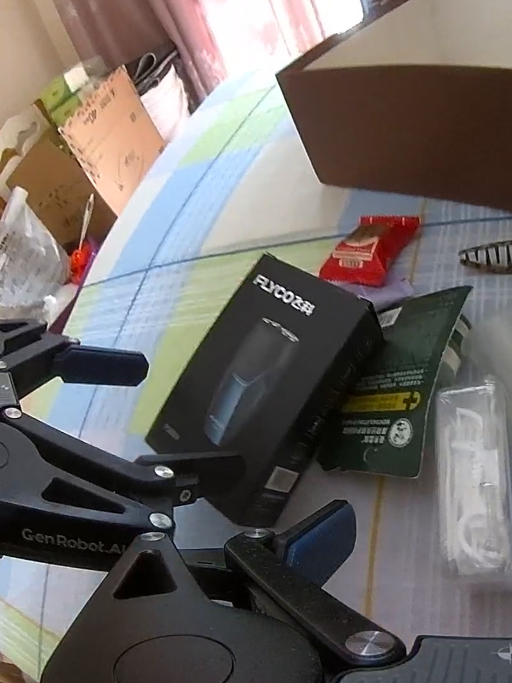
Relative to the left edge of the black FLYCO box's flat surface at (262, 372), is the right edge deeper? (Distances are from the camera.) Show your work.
Normal (right, down, forward): x=-0.45, y=-0.37, z=-0.81
Result: no
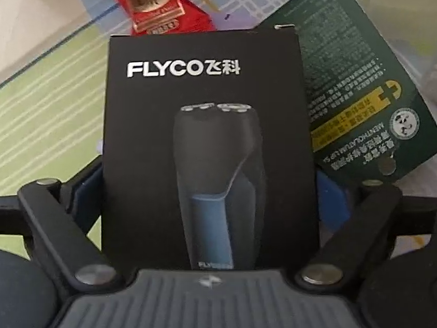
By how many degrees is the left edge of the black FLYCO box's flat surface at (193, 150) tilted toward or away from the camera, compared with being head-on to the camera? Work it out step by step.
Normal (right, down, forward): x=0.01, y=-0.19, z=-0.98
Result: 3° away
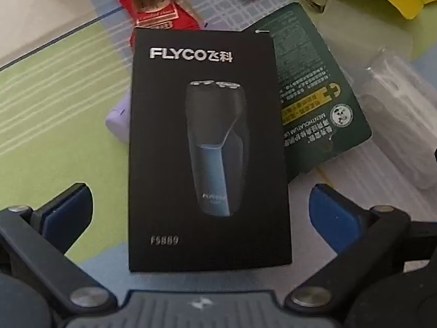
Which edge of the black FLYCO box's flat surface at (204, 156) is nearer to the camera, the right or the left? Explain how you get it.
Normal (right, down, forward): x=0.20, y=-0.20, z=-0.96
Result: left
